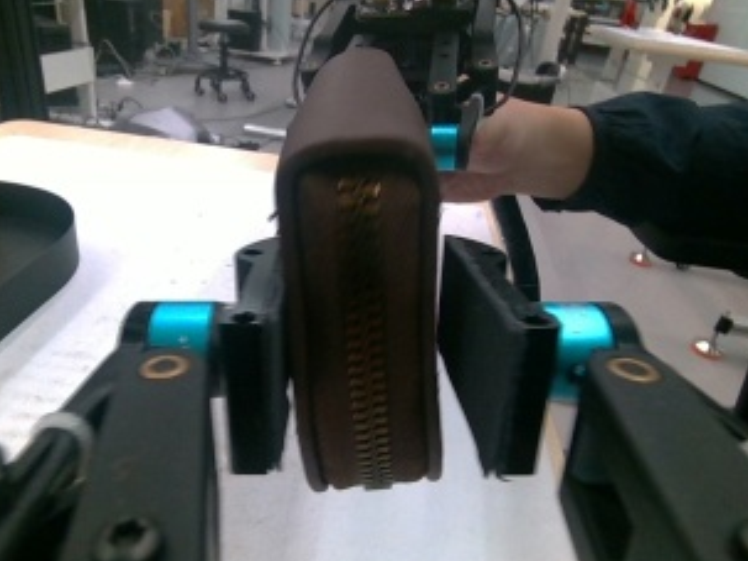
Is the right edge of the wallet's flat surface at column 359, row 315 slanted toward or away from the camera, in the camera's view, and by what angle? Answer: Away by 3°.
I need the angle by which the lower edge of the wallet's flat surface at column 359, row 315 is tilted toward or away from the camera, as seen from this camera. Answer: Away by 25°.
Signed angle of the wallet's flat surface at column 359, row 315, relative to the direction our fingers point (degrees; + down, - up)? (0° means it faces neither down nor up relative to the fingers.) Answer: 3
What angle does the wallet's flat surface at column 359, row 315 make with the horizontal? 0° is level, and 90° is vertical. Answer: 80°.
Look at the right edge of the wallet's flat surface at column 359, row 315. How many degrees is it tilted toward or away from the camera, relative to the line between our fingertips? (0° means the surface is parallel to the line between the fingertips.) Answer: Toward by 1°.
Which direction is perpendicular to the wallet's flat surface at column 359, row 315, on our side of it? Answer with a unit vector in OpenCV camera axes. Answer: x=0.07, y=0.36, z=-0.93
